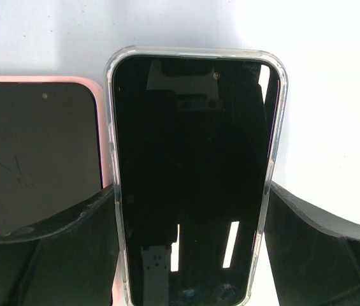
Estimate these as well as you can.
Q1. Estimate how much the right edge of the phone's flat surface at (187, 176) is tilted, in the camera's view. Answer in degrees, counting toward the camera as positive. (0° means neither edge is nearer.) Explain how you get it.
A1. Normal (right, down, forward): x=0.02, y=0.29, z=-0.96
Result: -3

